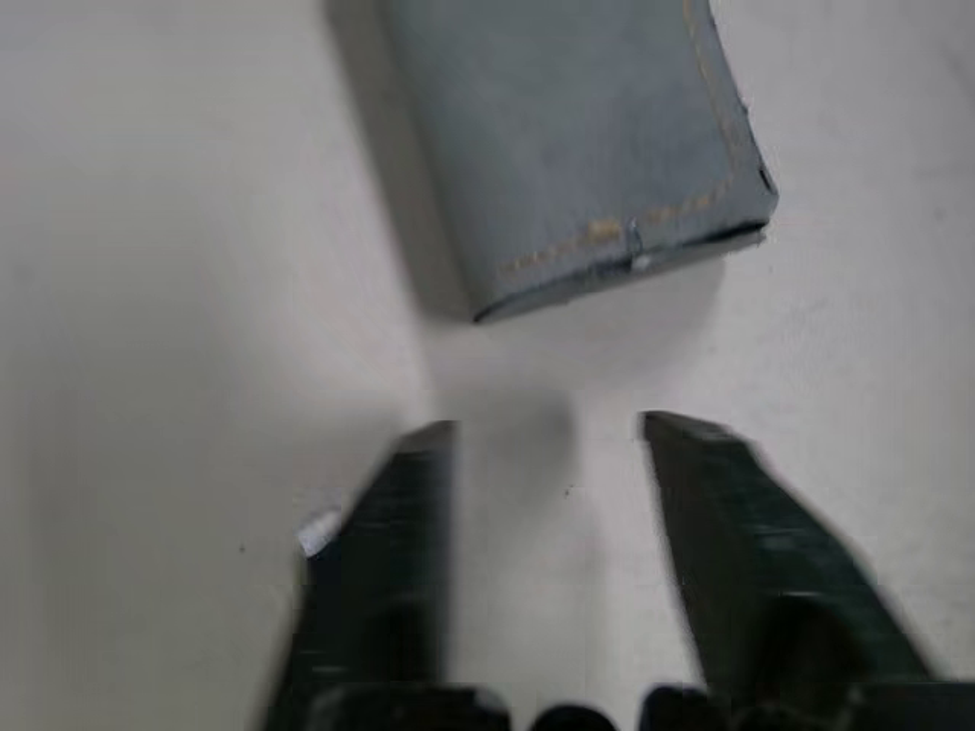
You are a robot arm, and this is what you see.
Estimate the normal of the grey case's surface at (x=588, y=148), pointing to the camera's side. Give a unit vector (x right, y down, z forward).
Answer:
x=0.00, y=-0.15, z=-0.99
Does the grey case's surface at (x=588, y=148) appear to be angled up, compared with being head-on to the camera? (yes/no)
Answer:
Yes
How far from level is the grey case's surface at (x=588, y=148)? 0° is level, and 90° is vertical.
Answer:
6 deg
